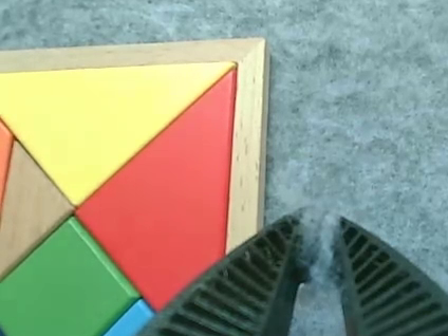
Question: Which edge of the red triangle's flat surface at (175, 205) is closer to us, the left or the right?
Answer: the right edge

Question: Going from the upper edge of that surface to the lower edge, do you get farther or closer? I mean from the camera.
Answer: closer

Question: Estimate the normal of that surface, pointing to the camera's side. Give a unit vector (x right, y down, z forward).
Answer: [-0.27, -0.25, -0.93]

